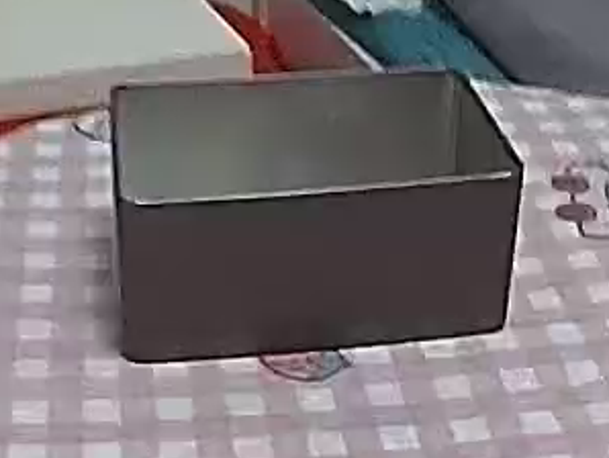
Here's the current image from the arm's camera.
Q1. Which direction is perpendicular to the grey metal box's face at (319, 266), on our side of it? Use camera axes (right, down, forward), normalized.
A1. [0.16, 0.51, -0.85]

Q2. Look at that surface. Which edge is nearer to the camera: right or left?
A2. left

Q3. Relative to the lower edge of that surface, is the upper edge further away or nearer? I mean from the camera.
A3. nearer

